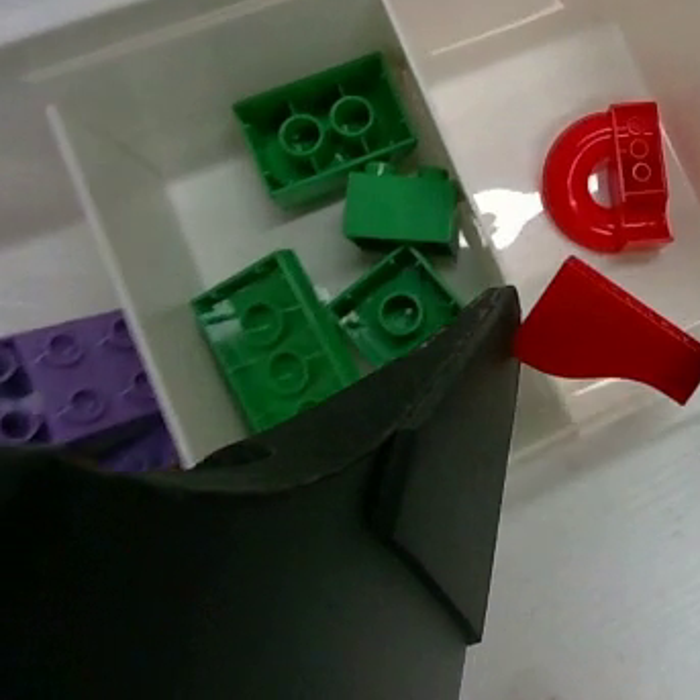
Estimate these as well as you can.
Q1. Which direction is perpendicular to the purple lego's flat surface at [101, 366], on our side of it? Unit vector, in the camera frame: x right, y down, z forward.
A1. (0.43, -0.24, -0.87)

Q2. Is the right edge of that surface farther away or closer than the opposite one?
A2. Farther away

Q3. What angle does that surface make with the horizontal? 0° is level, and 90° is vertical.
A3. 39 degrees

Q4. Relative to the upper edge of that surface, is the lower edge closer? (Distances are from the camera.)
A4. Yes

